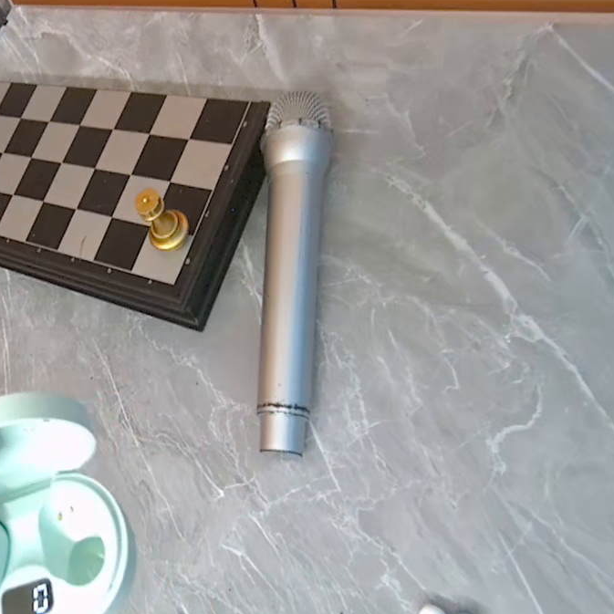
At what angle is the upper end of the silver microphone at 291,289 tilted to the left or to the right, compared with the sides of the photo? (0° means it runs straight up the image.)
3 deg right

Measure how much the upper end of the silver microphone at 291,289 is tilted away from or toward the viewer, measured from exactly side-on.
23 deg away

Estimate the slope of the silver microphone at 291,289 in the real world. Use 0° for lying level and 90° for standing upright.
3 deg

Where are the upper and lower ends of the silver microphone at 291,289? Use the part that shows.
300,122 and 282,453

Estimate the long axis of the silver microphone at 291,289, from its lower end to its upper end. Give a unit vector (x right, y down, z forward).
[0.05, -0.94, 0.35]

